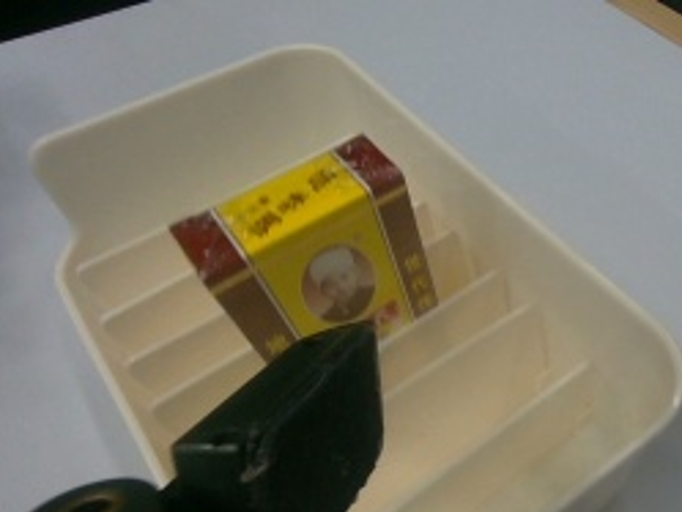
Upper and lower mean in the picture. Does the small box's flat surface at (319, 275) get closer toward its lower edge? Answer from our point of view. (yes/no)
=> No.
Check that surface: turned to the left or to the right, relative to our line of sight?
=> Right.
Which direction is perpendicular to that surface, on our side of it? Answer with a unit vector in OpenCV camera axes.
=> (0.45, 0.56, -0.69)
